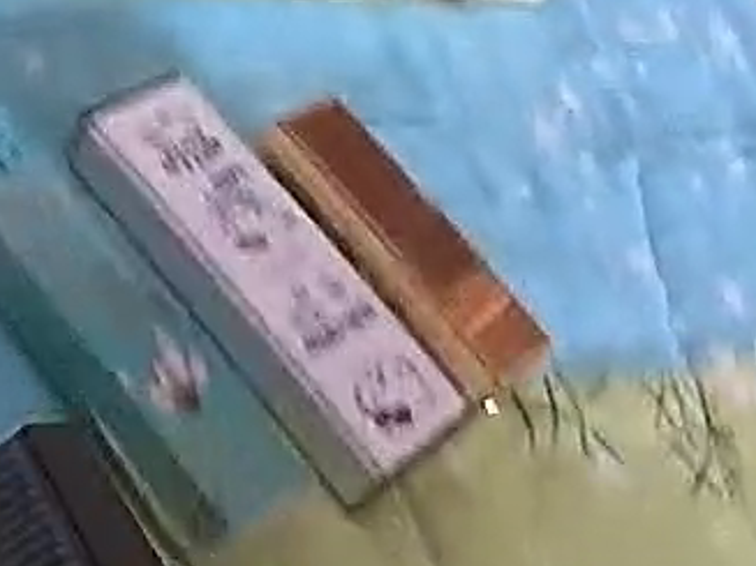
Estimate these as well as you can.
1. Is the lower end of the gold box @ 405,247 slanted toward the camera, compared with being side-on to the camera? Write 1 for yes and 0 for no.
1
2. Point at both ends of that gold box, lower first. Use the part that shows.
521,385 and 284,111
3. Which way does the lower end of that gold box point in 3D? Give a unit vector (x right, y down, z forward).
[0.66, 0.73, -0.16]
